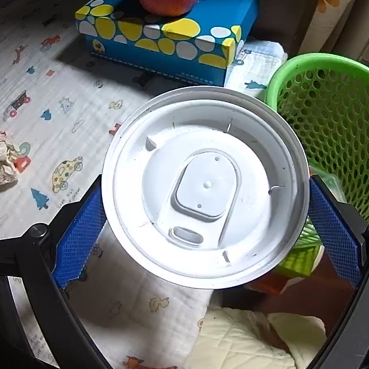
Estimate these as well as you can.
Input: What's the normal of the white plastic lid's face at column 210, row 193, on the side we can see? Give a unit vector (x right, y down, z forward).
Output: (-0.02, -0.23, -0.97)
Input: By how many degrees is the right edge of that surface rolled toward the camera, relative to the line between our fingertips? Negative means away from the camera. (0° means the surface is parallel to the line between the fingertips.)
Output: -3
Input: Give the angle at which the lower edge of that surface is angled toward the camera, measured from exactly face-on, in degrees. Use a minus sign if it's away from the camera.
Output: 12
